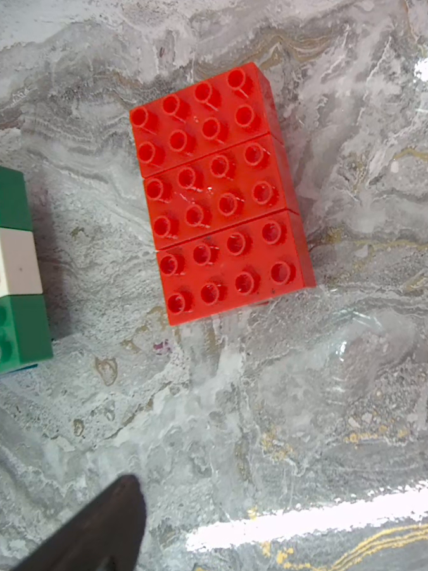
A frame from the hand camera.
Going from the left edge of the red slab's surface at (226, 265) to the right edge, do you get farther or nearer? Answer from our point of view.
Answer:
Nearer
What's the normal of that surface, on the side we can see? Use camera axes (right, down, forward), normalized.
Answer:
[-0.47, -0.01, -0.88]
